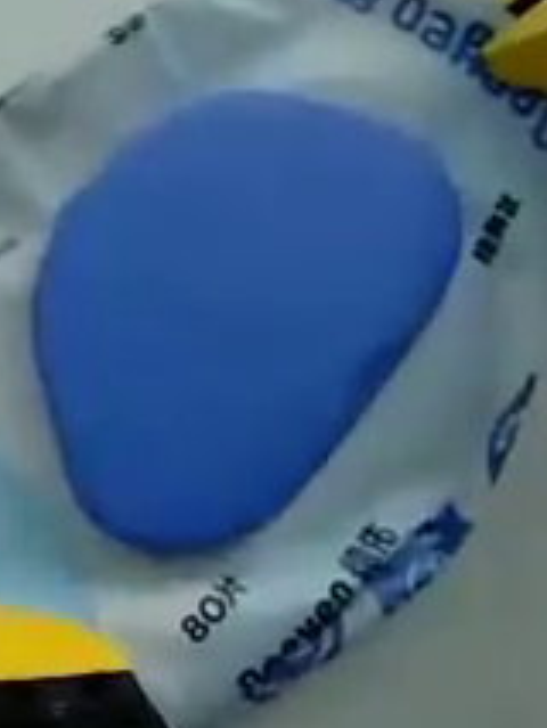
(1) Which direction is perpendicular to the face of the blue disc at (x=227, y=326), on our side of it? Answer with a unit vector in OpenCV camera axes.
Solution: [0.27, -0.26, -0.93]
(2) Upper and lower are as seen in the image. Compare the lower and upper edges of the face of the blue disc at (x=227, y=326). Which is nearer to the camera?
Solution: The lower edge.
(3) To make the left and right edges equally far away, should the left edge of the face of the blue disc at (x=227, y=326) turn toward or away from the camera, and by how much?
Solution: Turn it 12 degrees away from the camera.
